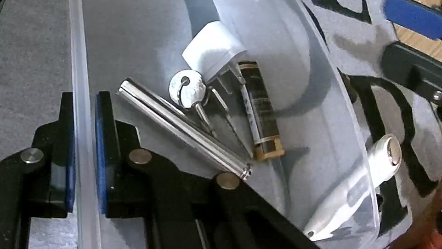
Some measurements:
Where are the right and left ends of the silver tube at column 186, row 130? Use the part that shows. column 249, row 177 and column 122, row 81
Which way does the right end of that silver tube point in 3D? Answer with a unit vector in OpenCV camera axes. x=0.78, y=0.59, z=0.23
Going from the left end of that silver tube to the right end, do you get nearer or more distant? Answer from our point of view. More distant
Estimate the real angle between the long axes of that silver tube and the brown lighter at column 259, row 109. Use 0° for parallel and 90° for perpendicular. 47°
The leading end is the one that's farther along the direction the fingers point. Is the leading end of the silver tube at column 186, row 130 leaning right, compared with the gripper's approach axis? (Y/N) N
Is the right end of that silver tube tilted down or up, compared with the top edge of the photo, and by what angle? 37° down
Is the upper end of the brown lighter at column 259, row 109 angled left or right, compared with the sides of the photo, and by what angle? 15° left
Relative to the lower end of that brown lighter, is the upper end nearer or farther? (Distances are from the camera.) Farther
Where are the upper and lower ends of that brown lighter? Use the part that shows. column 244, row 60 and column 271, row 160
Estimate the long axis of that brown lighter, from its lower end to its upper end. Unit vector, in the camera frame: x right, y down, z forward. x=-0.23, y=-0.95, z=0.23
